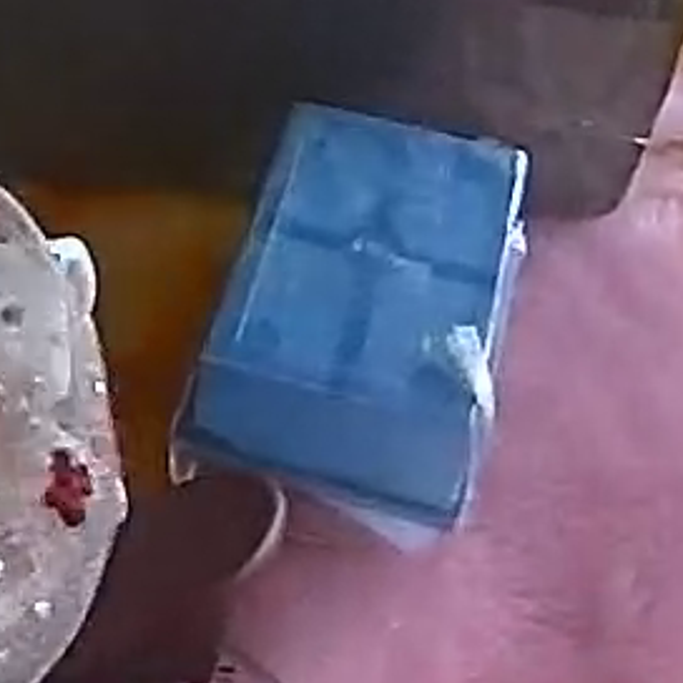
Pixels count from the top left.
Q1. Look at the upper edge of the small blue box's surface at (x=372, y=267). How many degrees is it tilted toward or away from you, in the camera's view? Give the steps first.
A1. Normal (right, down, forward): [0.17, -0.63, -0.76]
Result: 43 degrees away from me.

